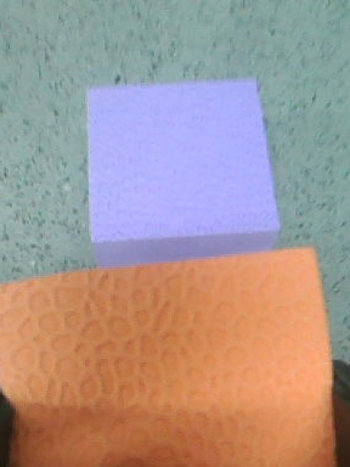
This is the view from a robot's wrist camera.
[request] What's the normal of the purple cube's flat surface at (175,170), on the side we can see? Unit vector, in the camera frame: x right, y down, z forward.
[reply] x=0.03, y=-0.46, z=-0.89
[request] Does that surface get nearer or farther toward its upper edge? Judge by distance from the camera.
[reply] Farther.
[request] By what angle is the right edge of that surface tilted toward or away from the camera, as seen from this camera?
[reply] 2 degrees away from the camera.
